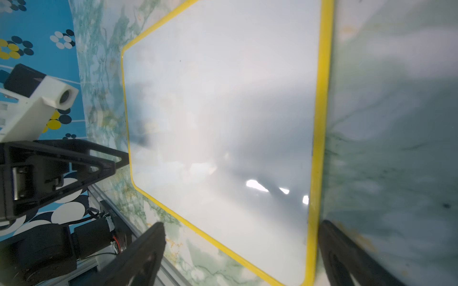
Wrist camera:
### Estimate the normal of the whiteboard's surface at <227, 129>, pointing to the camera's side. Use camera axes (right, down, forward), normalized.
(-0.63, 0.11, -0.77)

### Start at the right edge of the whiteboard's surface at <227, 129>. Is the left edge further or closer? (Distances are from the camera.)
Further

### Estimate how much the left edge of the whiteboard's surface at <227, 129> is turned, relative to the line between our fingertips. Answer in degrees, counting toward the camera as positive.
-37

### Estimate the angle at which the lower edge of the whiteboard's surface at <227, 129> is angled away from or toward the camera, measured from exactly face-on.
Away by 4 degrees

